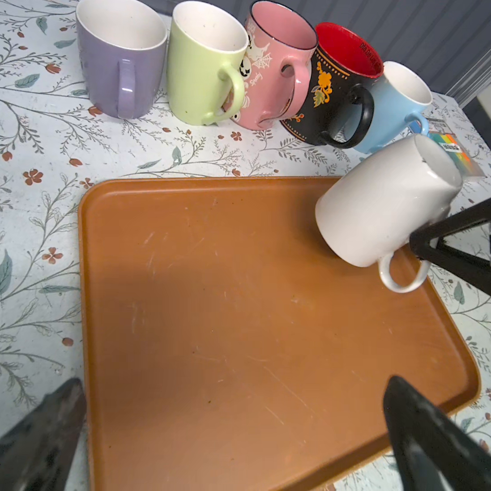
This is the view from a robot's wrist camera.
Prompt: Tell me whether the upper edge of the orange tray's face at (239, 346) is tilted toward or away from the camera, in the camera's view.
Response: Away

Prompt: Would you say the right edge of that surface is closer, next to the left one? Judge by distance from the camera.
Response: No

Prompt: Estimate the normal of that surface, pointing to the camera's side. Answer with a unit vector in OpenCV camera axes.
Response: x=0.35, y=-0.46, z=-0.81

